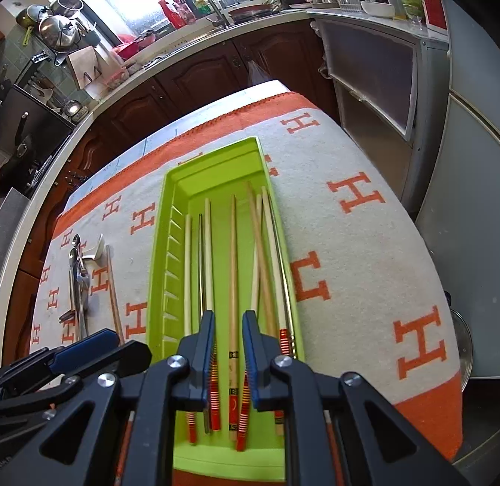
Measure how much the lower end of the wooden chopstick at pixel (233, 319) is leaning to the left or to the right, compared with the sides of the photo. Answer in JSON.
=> {"direction": "none", "degrees": 0}
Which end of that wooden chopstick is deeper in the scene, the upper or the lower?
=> the upper end
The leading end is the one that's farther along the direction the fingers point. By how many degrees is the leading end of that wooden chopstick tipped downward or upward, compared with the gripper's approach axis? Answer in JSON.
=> {"direction": "up", "degrees": 48}
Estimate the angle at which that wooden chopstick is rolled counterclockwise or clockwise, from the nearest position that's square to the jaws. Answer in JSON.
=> {"direction": "none", "degrees": 0}
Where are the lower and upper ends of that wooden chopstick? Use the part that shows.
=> (233, 440) and (233, 195)
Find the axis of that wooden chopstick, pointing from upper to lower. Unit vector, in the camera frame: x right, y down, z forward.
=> x=0.04, y=0.85, z=-0.52
